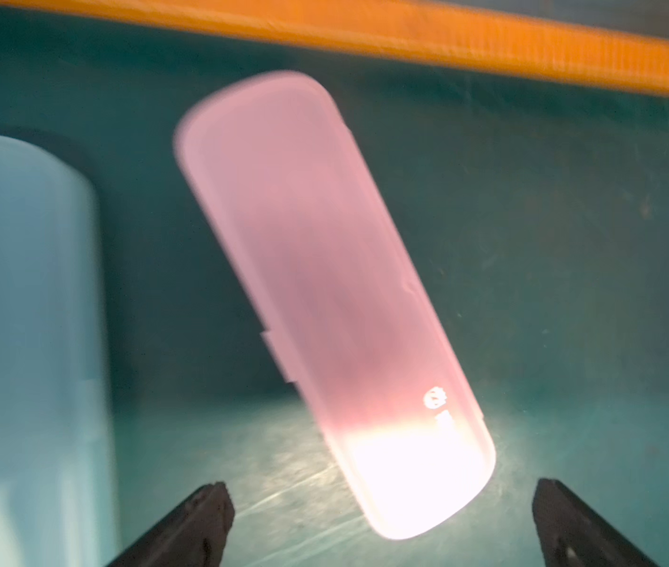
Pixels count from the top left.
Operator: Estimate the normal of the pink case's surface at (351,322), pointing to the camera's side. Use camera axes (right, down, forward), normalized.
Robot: x=0.06, y=-0.02, z=-1.00
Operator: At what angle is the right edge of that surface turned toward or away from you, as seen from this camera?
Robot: Away by 6 degrees.
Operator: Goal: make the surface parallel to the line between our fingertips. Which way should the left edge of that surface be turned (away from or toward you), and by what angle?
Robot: Turn it away from me by 12 degrees.
